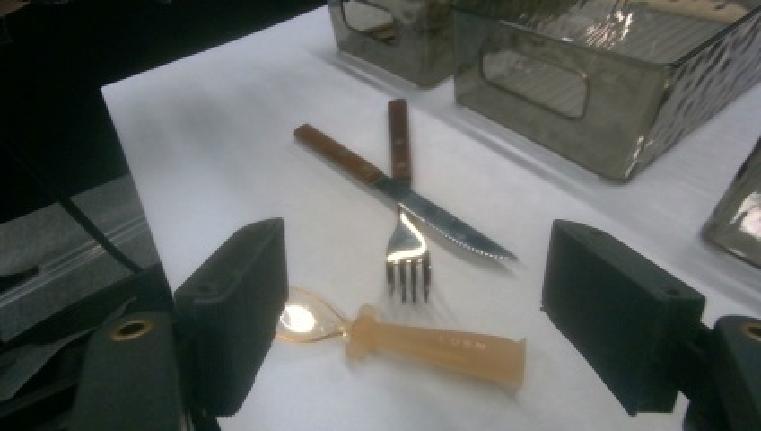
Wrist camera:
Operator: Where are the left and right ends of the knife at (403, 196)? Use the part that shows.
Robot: (296, 128) and (512, 265)
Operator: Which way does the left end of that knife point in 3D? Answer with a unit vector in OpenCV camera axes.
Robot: x=-0.67, y=-0.47, z=0.57
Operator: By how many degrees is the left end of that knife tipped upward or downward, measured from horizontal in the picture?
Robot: 32 degrees up.
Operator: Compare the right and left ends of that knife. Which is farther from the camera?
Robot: Left.
